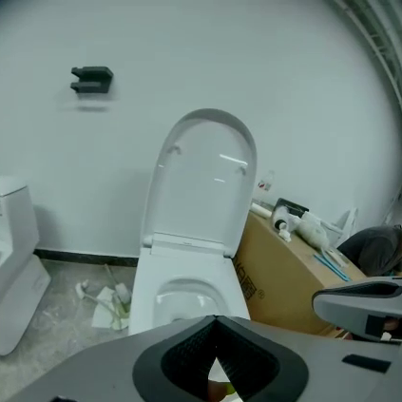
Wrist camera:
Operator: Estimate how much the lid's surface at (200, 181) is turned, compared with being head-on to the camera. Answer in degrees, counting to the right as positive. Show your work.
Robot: Normal (right, down, forward): x=0.17, y=0.15, z=-0.97
Result: 10
